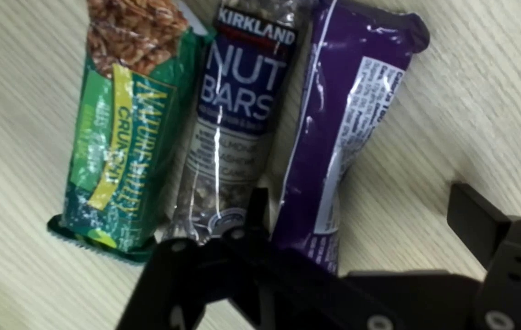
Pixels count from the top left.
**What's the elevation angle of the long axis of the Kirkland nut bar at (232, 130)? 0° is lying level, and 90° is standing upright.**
1 deg.

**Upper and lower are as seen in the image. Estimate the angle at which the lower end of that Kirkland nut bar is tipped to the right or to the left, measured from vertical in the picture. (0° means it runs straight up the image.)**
14 deg left.

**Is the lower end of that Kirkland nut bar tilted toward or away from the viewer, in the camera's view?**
Away.

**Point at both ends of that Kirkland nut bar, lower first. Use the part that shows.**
(204, 244) and (261, 11)

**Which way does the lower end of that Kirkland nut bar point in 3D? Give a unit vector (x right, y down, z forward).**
x=-0.25, y=0.90, z=0.36

